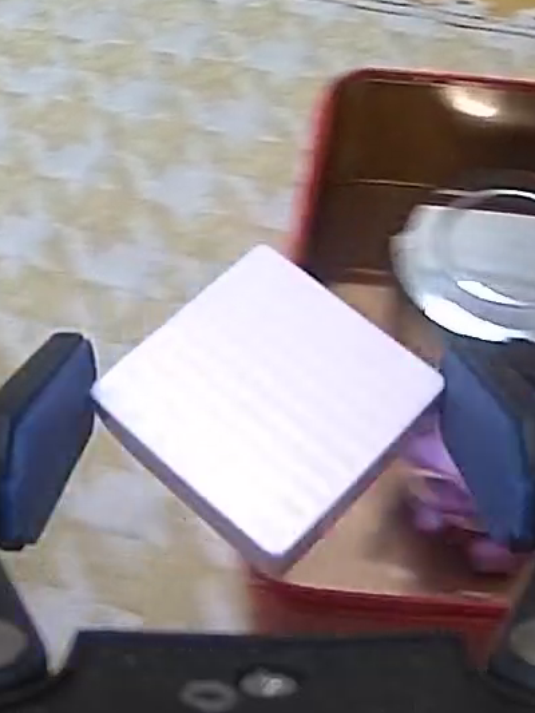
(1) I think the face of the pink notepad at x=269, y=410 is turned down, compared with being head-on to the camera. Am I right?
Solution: No
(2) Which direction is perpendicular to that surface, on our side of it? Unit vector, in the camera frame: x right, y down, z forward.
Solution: x=-0.01, y=-0.47, z=-0.88
